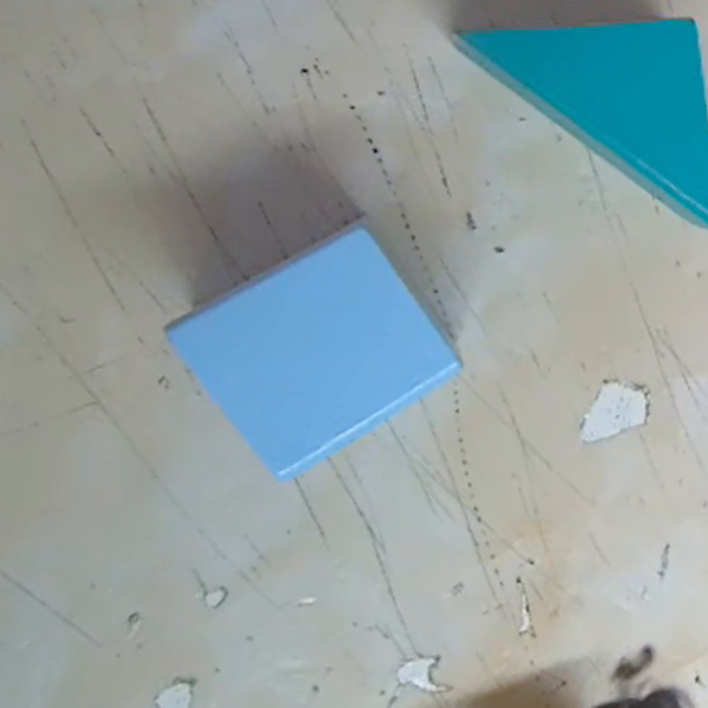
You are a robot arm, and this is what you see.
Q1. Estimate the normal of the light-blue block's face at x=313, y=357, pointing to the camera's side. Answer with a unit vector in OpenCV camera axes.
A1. (-0.03, 0.12, -0.99)

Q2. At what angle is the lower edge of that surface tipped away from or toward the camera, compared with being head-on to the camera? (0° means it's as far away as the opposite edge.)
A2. Away from the camera by 7 deg

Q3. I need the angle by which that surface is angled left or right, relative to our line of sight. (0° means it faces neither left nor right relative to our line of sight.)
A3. Left by 3 deg

